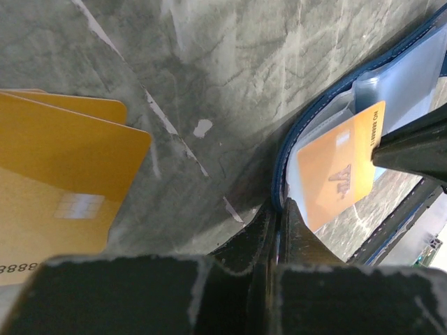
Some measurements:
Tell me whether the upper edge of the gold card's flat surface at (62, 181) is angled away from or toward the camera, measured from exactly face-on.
toward
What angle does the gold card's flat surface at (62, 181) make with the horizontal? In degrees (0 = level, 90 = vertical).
0°
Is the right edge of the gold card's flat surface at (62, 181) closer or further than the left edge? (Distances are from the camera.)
further
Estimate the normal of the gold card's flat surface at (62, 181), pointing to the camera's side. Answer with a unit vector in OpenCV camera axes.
x=0.53, y=0.50, z=-0.68
